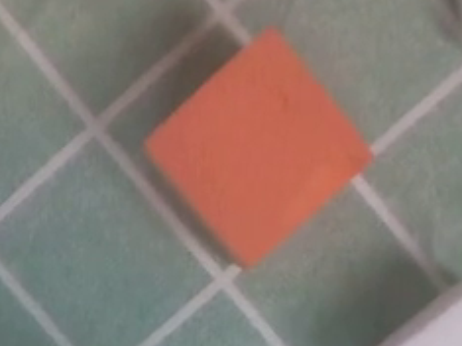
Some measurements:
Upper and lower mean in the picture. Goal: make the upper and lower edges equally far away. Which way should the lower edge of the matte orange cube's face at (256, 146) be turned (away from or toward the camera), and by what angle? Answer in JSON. {"turn": "away", "degrees": 5}
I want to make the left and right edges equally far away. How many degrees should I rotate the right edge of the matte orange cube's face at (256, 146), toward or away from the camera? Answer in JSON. {"turn": "toward", "degrees": 4}
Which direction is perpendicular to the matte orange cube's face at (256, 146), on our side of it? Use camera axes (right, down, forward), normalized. (0.04, -0.06, -1.00)
